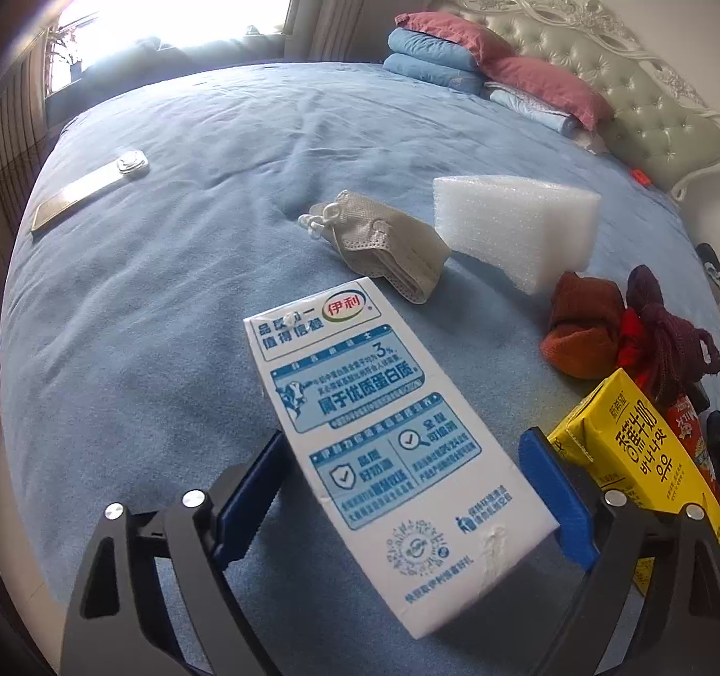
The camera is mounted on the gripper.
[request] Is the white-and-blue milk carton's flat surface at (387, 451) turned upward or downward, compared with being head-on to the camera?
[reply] Up.
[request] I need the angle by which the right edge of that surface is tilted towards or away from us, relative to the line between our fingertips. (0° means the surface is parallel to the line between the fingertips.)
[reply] 7 deg away.
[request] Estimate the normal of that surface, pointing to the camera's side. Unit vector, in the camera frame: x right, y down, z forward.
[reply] x=0.03, y=-0.57, z=-0.82
